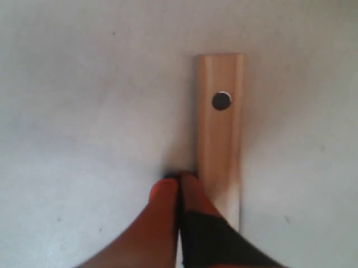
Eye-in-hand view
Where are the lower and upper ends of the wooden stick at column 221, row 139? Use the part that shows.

column 222, row 229 and column 220, row 54

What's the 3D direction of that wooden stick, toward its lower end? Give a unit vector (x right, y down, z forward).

(0.06, 0.94, 0.35)

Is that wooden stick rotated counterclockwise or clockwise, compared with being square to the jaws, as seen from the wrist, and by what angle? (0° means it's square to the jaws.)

Counterclockwise by 4°.

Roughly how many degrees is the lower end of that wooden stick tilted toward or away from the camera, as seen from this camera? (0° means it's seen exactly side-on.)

Away by 24°.

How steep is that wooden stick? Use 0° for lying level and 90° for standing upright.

2°.

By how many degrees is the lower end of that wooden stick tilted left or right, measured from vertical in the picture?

Right by 1°.

